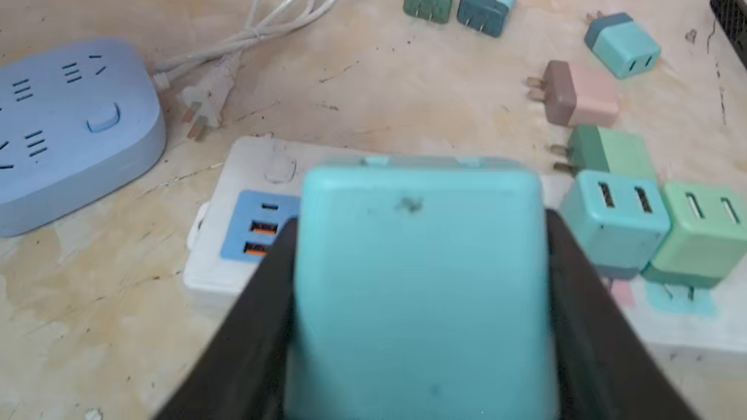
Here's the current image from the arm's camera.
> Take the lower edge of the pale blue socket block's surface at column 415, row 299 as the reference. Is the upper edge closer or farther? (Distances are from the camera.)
Closer.
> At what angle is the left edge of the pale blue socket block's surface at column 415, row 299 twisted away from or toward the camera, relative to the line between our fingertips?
Toward by 1 degree.
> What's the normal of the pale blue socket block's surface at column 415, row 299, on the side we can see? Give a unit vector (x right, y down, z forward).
[-0.05, 0.10, -0.99]
